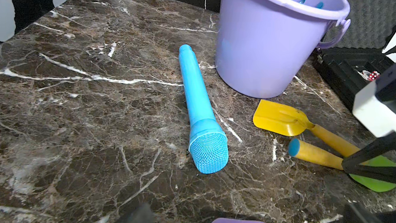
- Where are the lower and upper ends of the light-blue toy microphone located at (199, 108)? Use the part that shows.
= (215, 171) and (183, 44)
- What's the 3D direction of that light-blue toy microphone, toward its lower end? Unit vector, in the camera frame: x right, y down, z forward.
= [0.19, 0.72, -0.67]
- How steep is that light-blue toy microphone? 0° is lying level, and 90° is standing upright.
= 4°.
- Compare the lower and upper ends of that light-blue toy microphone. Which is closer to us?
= The lower end.
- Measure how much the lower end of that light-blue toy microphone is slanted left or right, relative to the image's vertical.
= 14° right.
